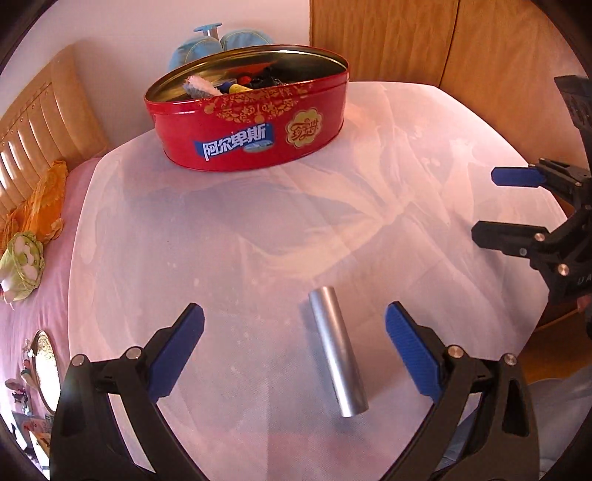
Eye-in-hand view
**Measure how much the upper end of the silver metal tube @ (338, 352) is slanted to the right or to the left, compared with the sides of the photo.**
17 deg left

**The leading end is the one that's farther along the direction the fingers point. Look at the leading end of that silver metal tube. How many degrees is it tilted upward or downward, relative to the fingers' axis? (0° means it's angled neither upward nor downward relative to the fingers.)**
44 deg up

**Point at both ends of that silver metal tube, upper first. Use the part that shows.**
(319, 288) and (357, 415)

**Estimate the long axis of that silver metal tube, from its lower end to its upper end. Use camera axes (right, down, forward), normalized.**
[-0.25, -0.83, 0.50]

